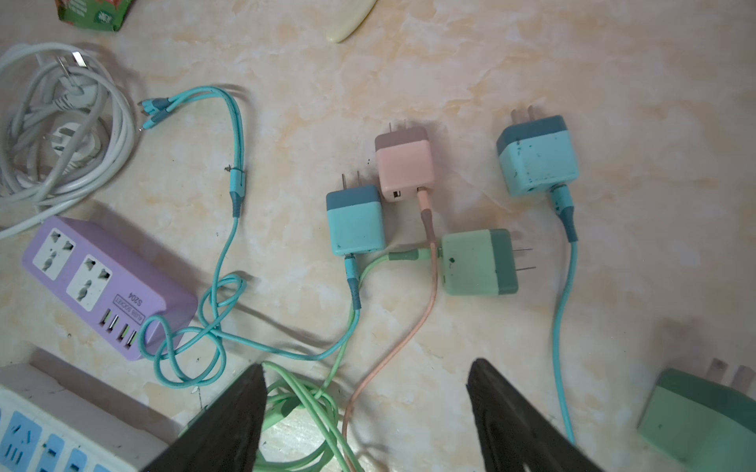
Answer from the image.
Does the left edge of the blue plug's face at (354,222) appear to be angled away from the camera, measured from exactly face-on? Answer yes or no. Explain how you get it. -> Normal (right, down, forward): [-0.11, -0.13, -0.99]
Result: yes
